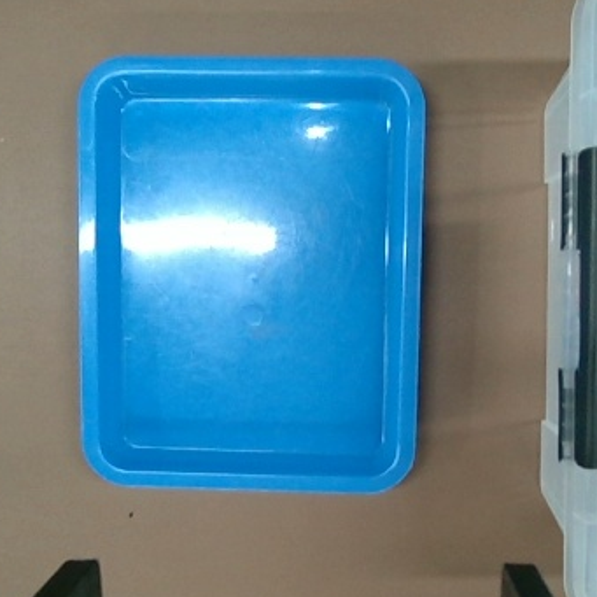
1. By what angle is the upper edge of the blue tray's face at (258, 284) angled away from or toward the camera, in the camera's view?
0°
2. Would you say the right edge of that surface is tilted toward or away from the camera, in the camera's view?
toward
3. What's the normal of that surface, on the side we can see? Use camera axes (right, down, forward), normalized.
x=-0.08, y=0.02, z=-1.00
